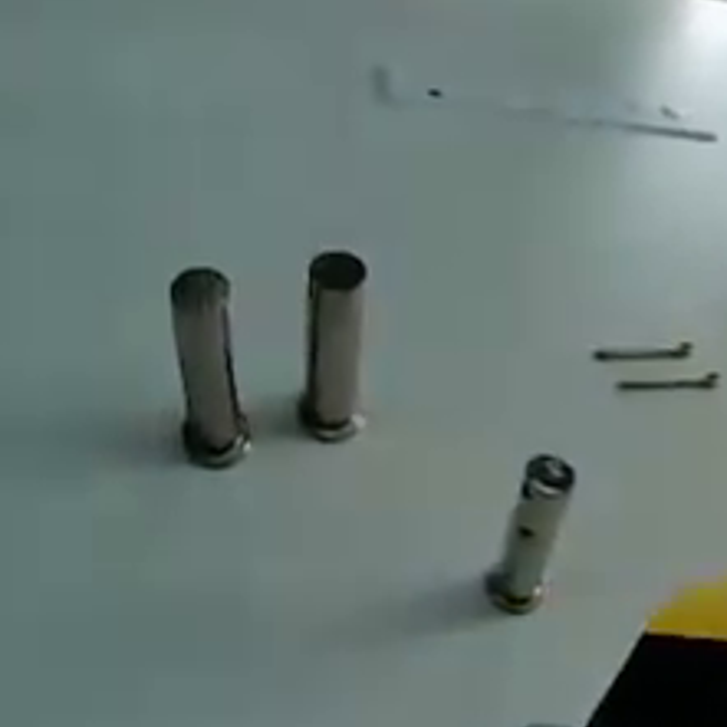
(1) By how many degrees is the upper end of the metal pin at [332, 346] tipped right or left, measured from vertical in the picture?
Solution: right by 3°
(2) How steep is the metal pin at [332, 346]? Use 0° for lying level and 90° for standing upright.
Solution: 88°
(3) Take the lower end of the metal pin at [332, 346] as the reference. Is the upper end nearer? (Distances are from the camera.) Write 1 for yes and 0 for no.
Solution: 1
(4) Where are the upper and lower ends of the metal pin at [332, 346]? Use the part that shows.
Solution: [339, 252] and [331, 439]
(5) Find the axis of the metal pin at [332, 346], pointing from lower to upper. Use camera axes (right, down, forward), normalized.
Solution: x=0.07, y=-0.73, z=-0.68
